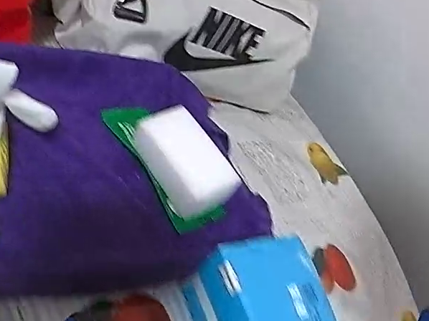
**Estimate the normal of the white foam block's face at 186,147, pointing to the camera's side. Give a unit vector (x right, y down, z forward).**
x=0.38, y=-0.54, z=-0.75

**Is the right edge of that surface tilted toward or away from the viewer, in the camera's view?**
away

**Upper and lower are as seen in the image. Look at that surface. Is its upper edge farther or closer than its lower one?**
farther

